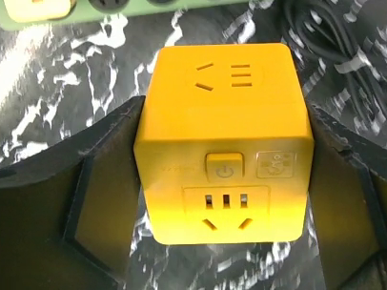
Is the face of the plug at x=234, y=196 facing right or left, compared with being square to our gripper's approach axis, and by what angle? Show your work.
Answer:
Normal (right, down, forward): (-0.06, 0.67, -0.74)
Fingers: (0.06, -0.88, 0.47)
Result: 1° right
